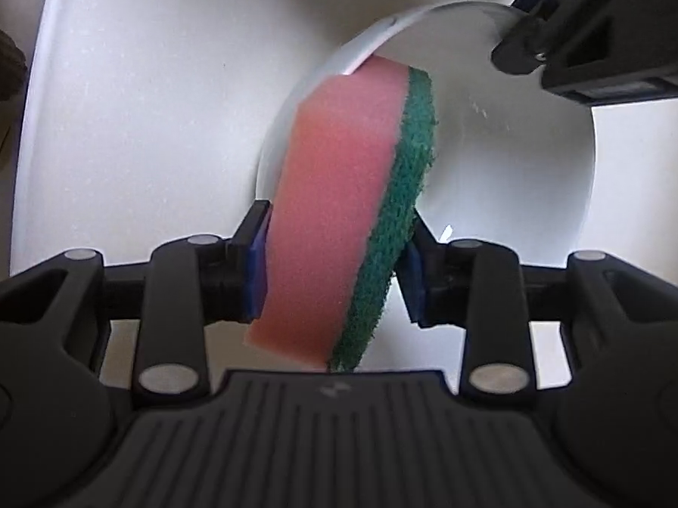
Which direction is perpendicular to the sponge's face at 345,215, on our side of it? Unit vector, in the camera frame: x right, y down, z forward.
x=-0.12, y=0.23, z=-0.96
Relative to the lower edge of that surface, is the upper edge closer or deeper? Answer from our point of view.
closer
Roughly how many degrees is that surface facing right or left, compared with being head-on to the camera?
left by 7°
